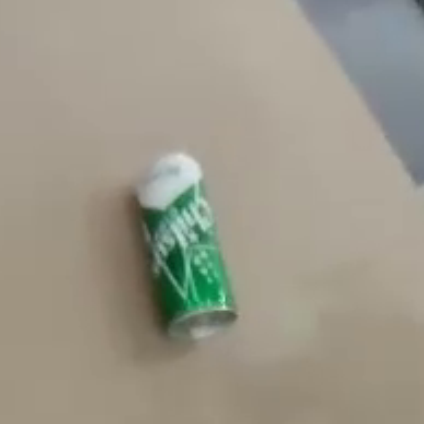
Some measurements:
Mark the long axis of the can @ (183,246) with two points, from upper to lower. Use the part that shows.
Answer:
(161,155) and (206,336)
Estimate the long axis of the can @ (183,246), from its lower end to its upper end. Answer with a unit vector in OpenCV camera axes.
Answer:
(-0.23, -0.87, 0.44)
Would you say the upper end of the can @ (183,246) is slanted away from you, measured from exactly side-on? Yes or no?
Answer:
Yes
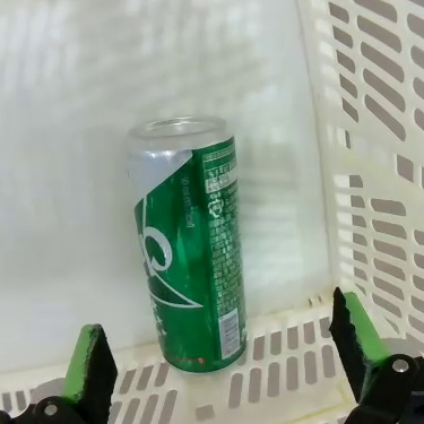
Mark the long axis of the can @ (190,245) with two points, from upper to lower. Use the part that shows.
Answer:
(177,118) and (204,372)
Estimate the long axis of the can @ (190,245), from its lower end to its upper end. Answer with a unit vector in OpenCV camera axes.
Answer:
(-0.07, -0.91, -0.40)
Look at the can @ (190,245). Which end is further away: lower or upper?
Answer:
Lower
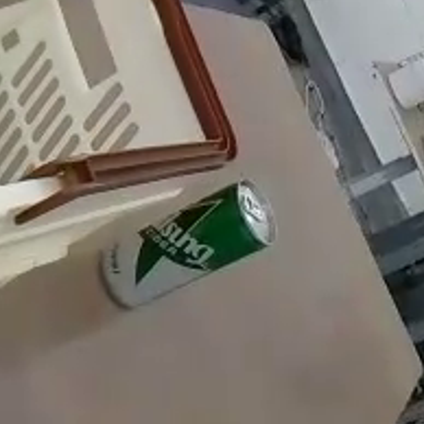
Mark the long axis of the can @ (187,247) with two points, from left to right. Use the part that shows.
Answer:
(107,287) and (268,208)
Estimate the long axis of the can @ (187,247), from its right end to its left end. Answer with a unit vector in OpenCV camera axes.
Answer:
(-0.82, 0.39, 0.41)
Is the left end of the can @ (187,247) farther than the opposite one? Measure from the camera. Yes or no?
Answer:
Yes
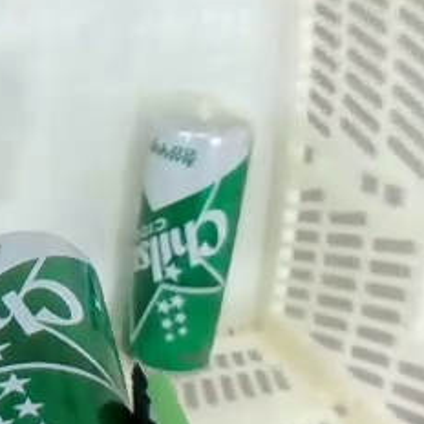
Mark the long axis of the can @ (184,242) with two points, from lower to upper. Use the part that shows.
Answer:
(160,369) and (204,113)
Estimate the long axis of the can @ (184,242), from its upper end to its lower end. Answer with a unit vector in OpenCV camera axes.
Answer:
(-0.17, 0.94, 0.29)
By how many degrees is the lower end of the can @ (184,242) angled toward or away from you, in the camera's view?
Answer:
Away by 21°
